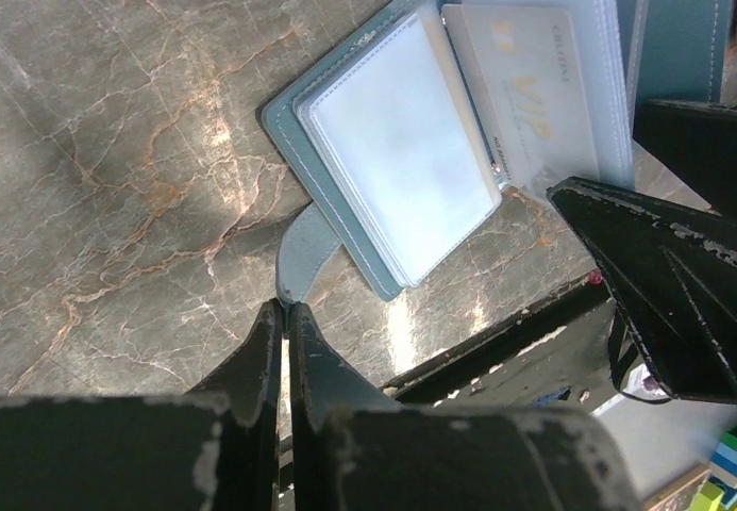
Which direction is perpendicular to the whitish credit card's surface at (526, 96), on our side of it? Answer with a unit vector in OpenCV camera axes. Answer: x=-0.71, y=0.65, z=-0.29
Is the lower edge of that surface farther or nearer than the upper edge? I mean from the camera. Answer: farther
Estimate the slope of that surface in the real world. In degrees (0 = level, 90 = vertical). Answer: 86°
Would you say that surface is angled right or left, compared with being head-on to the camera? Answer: left
